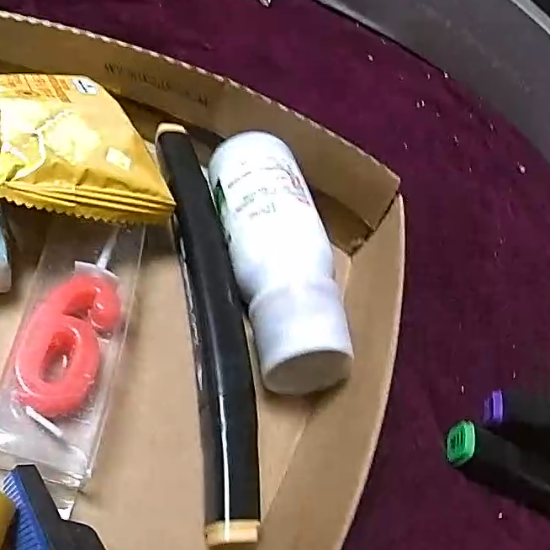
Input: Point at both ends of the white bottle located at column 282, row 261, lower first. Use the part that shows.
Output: column 311, row 392 and column 237, row 134
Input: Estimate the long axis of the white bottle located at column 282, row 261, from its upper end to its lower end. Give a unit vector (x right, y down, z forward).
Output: (0.23, 0.85, -0.48)
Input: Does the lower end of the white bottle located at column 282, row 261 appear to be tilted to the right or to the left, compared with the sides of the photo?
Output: to the right
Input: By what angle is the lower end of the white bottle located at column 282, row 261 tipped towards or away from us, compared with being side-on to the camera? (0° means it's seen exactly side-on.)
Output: 31 degrees towards us
